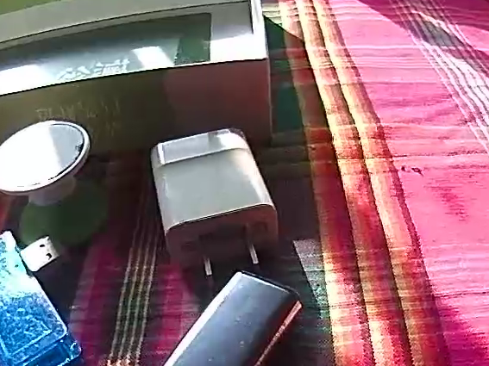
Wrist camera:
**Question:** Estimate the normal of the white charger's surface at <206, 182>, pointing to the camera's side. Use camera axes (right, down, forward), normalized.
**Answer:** [-0.09, -0.71, -0.70]

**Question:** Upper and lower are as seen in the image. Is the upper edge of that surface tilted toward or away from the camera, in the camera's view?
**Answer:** Away.

